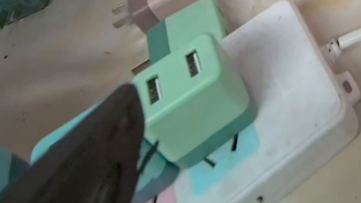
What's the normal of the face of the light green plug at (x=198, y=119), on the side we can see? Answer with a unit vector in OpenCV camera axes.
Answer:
x=0.24, y=0.77, z=-0.59
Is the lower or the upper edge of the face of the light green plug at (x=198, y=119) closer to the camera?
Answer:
Upper
